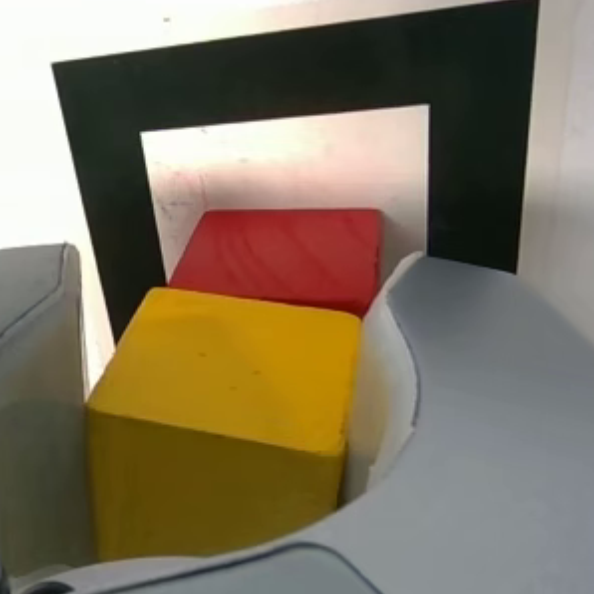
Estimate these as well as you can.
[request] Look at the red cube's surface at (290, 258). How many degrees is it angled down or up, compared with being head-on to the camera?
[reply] Up by 63°.
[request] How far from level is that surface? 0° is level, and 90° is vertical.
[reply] 89°.
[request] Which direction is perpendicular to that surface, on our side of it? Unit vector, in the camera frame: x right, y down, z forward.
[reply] [-0.02, -0.87, -0.50]
